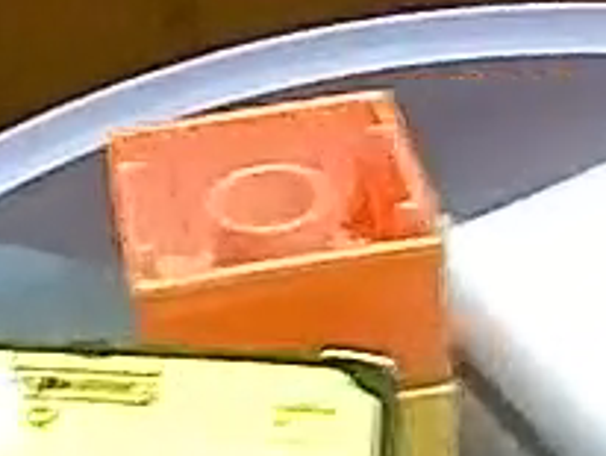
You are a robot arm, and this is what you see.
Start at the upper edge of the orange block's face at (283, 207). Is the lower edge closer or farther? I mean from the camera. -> Closer
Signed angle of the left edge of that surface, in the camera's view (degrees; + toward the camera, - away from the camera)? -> -6
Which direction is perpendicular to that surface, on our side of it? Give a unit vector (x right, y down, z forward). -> x=-0.06, y=-0.77, z=-0.64
